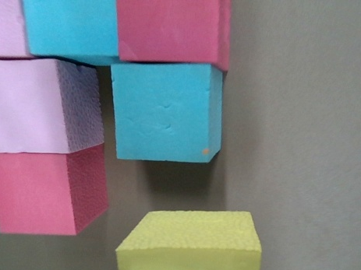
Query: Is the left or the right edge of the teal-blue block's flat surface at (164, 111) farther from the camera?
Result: the left edge
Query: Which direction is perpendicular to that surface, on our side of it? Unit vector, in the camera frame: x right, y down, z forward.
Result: [-0.22, 0.11, -0.97]
